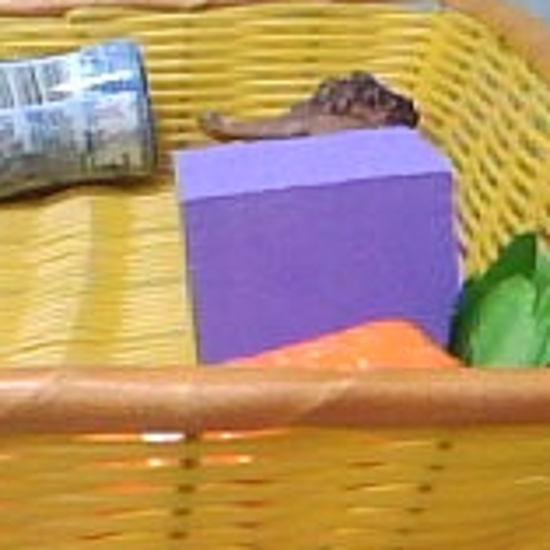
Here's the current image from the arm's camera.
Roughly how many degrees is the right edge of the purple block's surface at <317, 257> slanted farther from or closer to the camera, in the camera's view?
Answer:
5 degrees farther
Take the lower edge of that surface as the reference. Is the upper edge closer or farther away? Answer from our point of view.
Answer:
closer
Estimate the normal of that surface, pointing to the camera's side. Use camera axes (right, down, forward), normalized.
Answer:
x=0.07, y=0.24, z=-0.97
